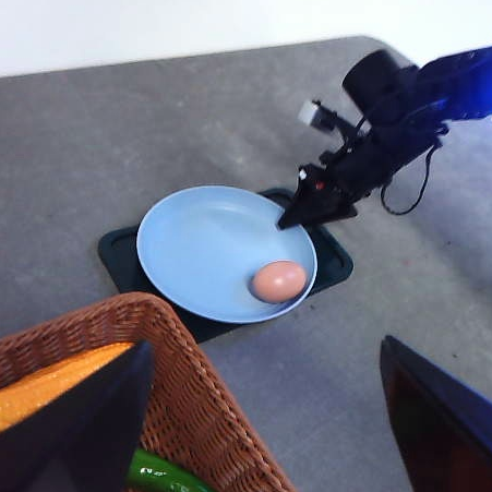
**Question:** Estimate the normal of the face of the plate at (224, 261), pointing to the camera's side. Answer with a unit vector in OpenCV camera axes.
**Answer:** (0.20, -0.67, -0.72)

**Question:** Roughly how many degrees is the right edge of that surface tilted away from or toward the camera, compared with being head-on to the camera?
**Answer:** Away by 13 deg.

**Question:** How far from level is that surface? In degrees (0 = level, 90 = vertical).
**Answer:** 1 deg.

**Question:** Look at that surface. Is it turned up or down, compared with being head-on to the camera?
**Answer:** Up.

